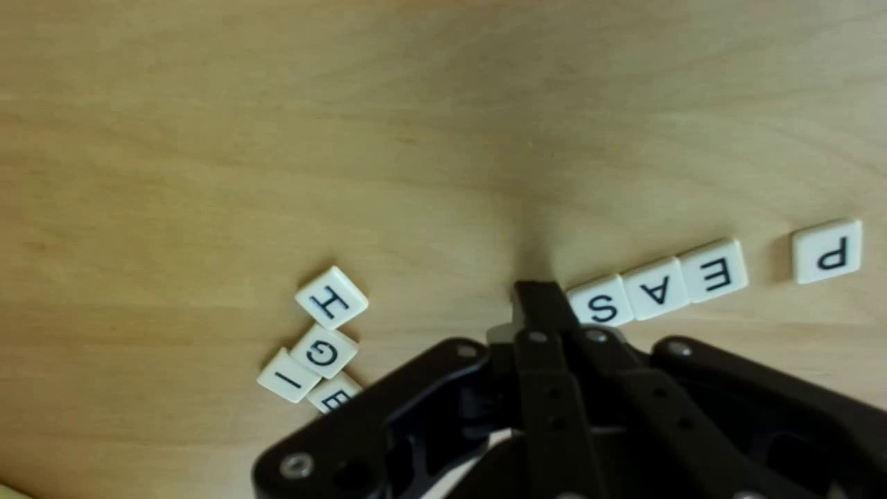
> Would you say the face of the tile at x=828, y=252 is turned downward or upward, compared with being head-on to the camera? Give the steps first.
Normal (right, down, forward): [-0.06, 0.45, -0.89]
Result: down
